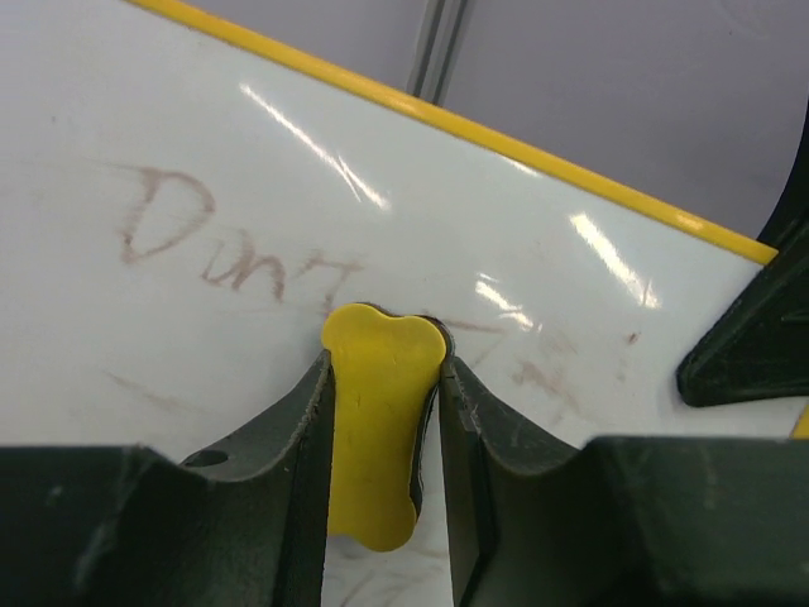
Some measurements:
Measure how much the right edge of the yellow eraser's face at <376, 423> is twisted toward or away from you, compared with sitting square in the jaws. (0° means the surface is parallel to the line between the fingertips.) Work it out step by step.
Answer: Normal (right, down, forward): x=-0.09, y=0.00, z=-1.00
Line between the fingertips: x=1.00, y=0.00, z=0.01
Result: 6° toward me
